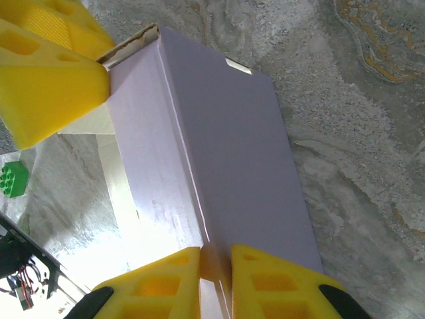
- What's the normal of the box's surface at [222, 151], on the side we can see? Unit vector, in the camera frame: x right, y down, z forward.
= x=0.82, y=-0.23, z=-0.52
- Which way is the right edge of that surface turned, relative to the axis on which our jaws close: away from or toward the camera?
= Away.
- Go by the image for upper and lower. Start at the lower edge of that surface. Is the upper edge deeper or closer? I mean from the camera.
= Deeper.
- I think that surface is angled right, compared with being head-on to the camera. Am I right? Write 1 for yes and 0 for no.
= 1
